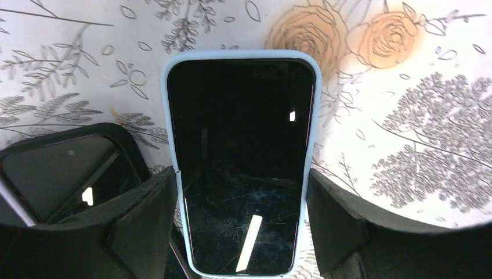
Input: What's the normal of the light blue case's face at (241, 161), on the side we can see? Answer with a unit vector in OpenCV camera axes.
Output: x=-0.01, y=0.42, z=-0.91
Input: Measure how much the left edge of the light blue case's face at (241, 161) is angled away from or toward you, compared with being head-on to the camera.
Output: away from me by 2°
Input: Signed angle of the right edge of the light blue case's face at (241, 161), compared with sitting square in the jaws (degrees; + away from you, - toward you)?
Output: 0
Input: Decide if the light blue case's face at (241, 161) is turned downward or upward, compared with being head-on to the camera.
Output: downward
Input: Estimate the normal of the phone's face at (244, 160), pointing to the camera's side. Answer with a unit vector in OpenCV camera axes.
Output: x=-0.01, y=0.42, z=-0.91
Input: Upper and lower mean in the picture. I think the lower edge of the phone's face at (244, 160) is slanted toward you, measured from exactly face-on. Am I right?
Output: no
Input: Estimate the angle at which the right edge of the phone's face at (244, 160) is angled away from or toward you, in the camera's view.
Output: toward me by 1°
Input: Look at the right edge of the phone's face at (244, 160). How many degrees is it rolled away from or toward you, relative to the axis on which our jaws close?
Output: 0°
